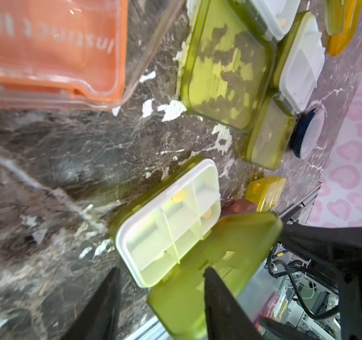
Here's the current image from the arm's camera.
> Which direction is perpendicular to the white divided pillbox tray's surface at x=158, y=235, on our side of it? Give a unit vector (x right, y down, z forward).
[0.67, 0.22, -0.71]
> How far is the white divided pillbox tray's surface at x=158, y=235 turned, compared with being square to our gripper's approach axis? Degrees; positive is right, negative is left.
37
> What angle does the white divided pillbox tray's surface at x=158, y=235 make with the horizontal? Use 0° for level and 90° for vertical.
9 degrees
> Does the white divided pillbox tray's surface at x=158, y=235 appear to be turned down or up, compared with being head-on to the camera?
down
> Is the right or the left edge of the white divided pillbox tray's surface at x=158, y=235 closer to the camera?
left
